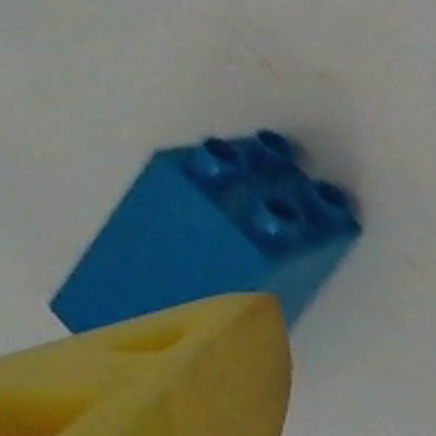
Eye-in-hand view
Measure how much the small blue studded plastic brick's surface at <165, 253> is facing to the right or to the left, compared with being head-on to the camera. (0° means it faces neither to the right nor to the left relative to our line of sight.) 40° to the left.
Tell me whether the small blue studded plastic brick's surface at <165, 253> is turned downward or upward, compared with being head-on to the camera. Downward.
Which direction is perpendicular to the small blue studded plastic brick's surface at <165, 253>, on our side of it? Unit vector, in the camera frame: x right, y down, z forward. x=-0.59, y=0.16, z=-0.79
